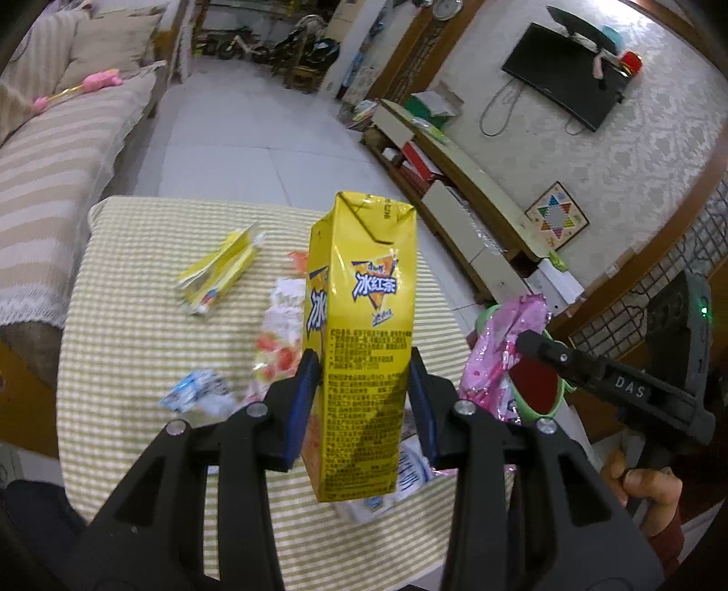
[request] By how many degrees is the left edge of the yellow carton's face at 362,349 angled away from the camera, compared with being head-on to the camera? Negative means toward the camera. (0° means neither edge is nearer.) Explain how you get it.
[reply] Normal (right, down, forward): x=0.31, y=-0.04, z=-0.95
Result: -18
